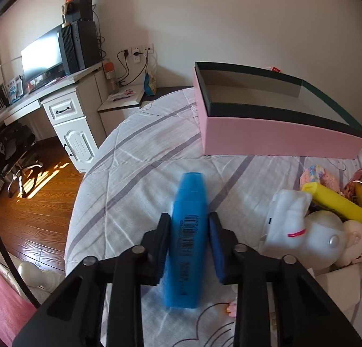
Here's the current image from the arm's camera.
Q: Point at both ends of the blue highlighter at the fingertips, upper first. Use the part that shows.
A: (193,172) and (180,307)
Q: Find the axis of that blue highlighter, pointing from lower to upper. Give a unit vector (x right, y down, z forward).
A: (0.11, -0.84, 0.52)
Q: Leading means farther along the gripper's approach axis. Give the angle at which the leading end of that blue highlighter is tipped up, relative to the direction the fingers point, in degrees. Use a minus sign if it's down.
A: 43
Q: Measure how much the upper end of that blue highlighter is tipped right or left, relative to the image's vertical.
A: 6 degrees right
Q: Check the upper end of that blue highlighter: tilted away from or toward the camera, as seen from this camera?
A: Away from the camera
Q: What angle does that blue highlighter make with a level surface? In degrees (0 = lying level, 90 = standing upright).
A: 10 degrees
